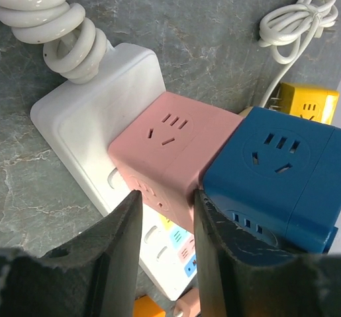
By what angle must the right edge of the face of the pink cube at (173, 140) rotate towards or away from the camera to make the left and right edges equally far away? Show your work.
Normal (right, down, forward): (-0.21, -0.59, -0.78)
Result: Turn it away from the camera by 15°.
